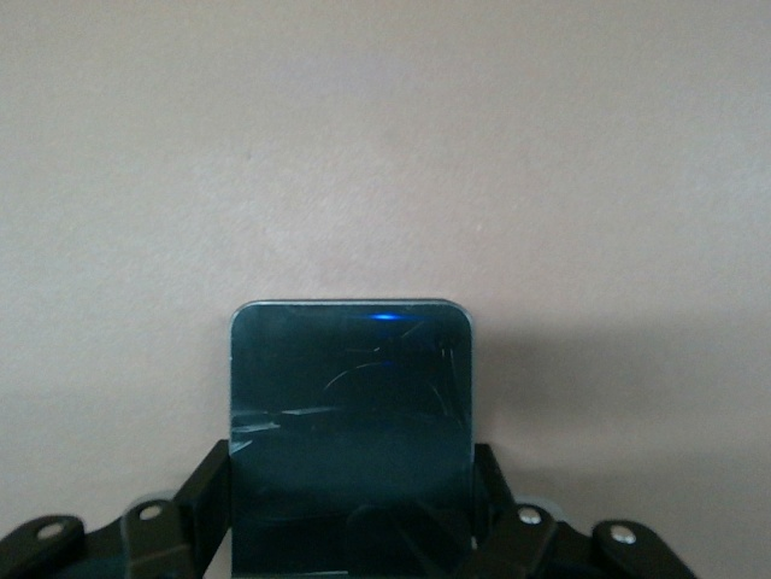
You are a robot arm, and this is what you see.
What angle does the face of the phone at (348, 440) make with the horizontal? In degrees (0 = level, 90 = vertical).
2 degrees
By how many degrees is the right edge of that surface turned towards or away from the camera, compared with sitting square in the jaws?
0 degrees
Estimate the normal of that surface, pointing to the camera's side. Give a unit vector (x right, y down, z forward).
x=-0.01, y=-0.06, z=-1.00
